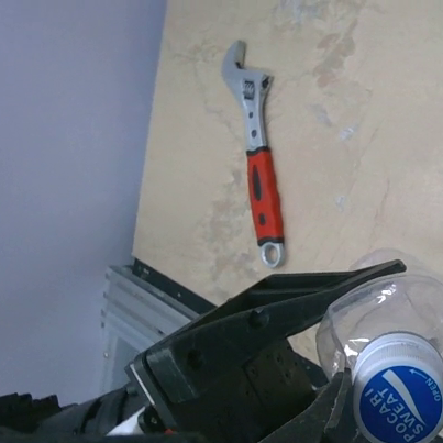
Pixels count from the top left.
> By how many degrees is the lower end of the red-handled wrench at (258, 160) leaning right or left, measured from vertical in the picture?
8 degrees right
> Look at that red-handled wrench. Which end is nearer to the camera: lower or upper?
lower
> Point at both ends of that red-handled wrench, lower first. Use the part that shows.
(274, 267) and (241, 41)
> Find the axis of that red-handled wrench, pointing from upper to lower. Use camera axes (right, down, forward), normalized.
[0.12, 0.98, -0.15]
